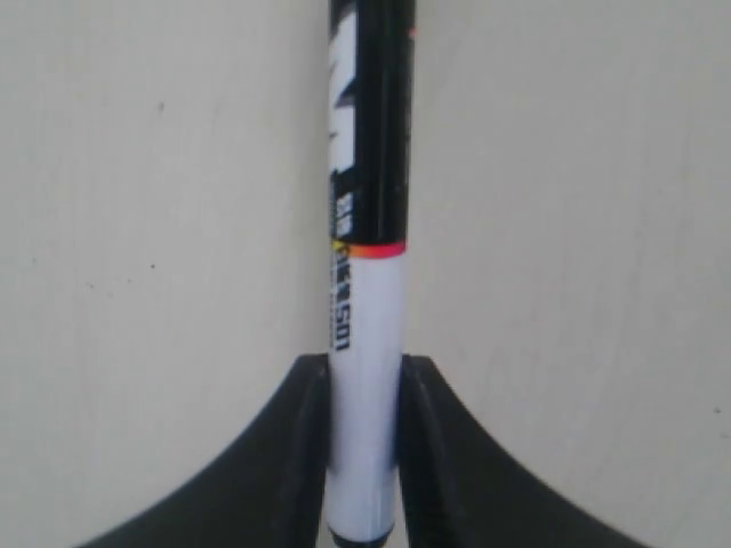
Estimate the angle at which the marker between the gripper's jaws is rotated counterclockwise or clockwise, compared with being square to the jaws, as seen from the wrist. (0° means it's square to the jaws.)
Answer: clockwise by 1 deg
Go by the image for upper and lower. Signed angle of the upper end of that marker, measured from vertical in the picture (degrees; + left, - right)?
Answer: -1
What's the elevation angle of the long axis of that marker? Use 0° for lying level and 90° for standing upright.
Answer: 7 deg
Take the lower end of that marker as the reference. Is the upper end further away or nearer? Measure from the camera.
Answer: nearer
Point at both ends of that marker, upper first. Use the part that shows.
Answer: [374, 0] and [362, 547]
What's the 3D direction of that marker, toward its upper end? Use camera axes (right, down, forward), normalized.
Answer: [0.02, -0.96, -0.28]
